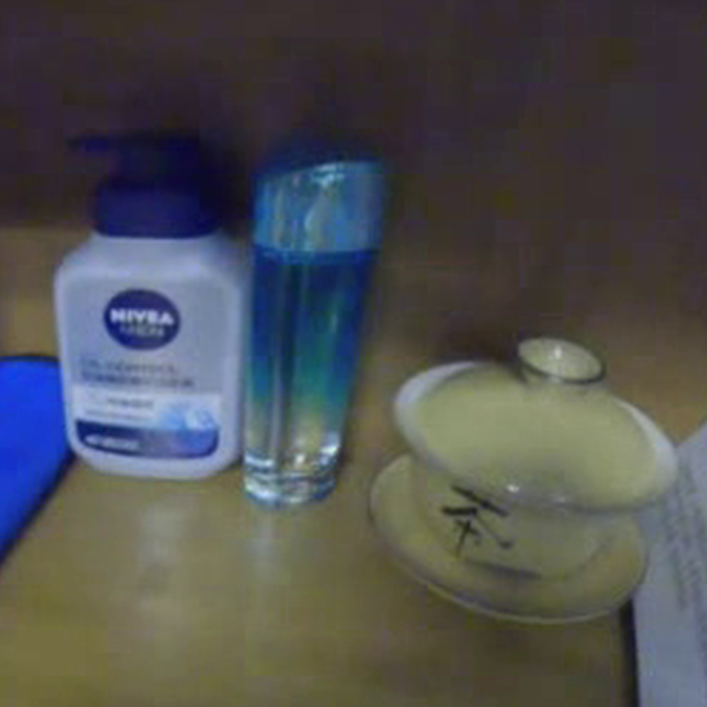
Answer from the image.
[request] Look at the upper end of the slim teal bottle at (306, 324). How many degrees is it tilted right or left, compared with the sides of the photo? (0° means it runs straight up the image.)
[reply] 5° right
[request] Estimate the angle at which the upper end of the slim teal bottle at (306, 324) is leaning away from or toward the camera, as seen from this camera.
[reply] 35° toward the camera
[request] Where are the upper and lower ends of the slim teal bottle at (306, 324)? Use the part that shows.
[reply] (321, 147) and (292, 507)
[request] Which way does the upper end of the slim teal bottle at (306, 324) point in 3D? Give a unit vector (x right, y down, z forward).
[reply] [0.09, -0.82, -0.57]
